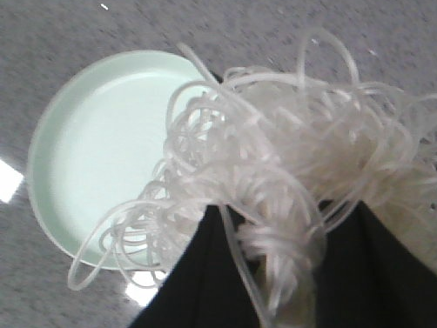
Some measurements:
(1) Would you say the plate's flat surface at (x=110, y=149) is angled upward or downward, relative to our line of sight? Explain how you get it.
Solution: Normal (right, down, forward): x=-0.26, y=-0.23, z=-0.94
Result: Up
